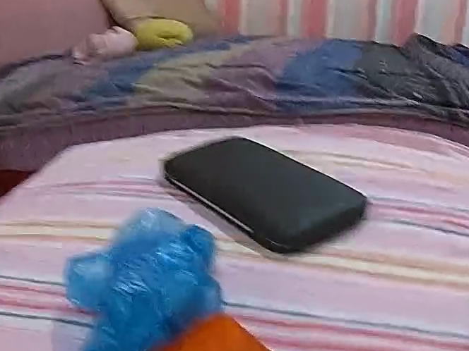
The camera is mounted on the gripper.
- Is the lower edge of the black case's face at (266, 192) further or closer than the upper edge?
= closer
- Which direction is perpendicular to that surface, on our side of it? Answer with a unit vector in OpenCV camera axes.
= (-0.07, -0.87, -0.48)
